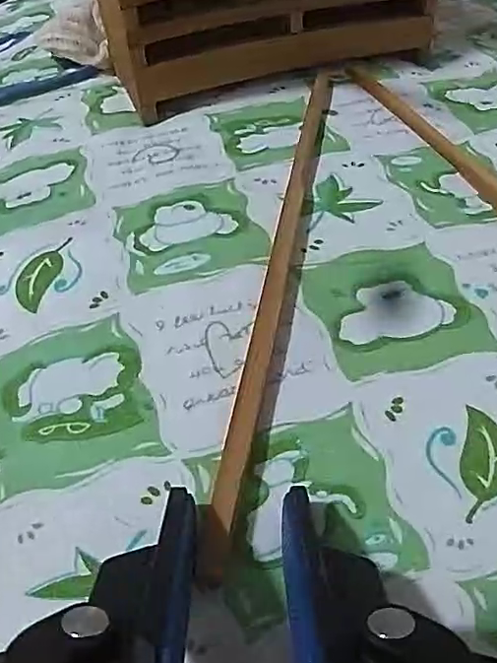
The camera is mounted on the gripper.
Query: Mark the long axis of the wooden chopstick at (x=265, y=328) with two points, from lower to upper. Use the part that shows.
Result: (x=204, y=585) and (x=323, y=71)
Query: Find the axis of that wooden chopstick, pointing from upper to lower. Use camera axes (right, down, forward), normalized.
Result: (-0.19, 0.77, -0.60)
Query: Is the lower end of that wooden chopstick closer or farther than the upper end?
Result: Closer.
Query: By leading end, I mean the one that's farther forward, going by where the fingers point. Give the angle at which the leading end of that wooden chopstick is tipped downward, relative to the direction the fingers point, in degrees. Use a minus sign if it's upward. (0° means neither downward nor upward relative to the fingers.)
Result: -39
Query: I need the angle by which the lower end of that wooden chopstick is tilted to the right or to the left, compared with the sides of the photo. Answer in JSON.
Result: {"direction": "left", "degrees": 13}
